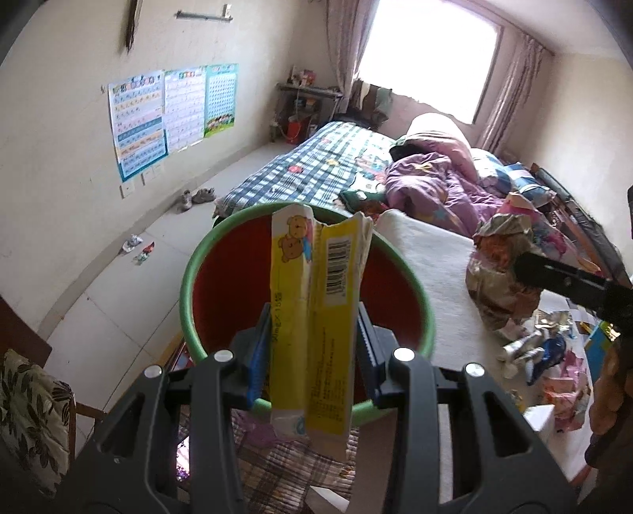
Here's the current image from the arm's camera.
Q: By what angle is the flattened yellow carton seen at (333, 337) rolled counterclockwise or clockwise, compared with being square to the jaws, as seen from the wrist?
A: Clockwise by 5°
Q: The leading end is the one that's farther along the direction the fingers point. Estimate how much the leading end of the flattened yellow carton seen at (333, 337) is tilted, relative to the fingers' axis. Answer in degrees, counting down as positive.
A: -57
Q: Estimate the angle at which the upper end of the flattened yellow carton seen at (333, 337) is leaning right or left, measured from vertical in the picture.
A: Right by 4°
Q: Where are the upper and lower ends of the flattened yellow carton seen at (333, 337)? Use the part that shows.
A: (340, 211) and (322, 460)
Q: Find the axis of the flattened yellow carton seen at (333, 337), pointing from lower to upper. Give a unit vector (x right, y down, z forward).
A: [0.07, -0.96, 0.27]
